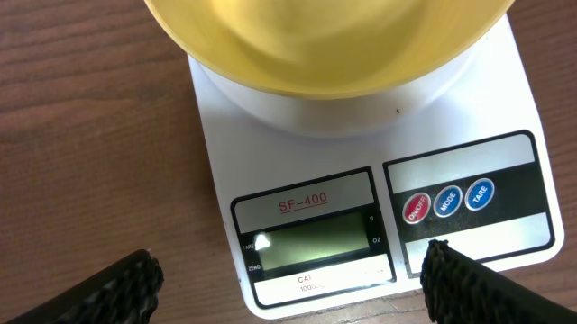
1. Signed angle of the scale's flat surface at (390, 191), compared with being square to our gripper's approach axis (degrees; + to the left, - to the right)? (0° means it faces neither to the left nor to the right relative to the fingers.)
3
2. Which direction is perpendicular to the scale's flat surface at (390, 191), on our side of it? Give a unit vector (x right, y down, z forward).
x=-0.06, y=0.03, z=-1.00
